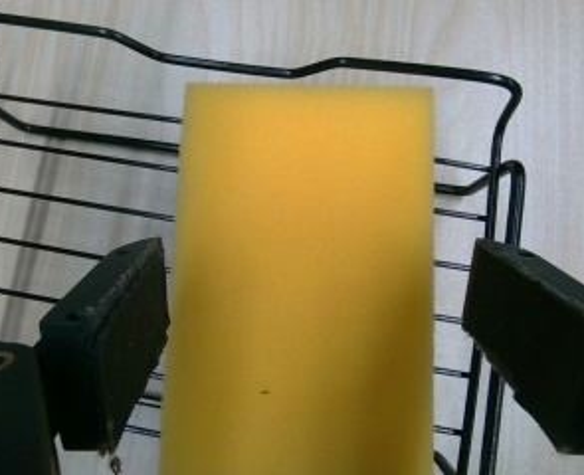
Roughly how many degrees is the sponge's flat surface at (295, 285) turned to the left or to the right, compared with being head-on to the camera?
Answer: 0°
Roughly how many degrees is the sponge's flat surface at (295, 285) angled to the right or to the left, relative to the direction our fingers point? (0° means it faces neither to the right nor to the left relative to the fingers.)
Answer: Left by 2°
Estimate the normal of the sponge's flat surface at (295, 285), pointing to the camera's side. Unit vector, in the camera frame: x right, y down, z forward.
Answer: [-0.01, -0.14, -0.99]
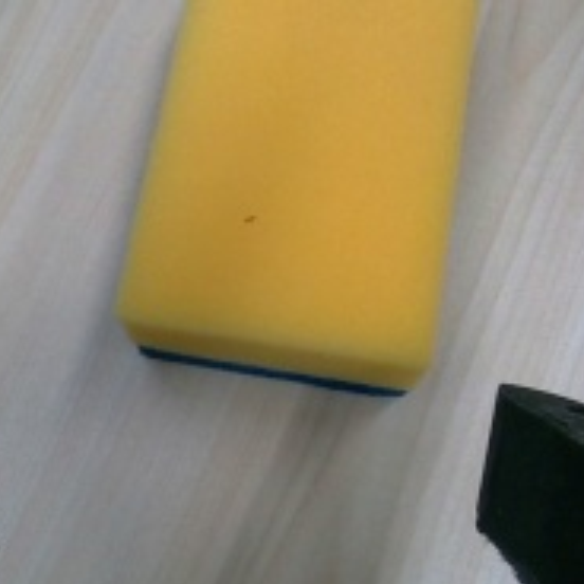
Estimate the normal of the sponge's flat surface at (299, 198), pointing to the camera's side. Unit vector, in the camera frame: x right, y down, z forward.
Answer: [0.02, -0.33, -0.94]
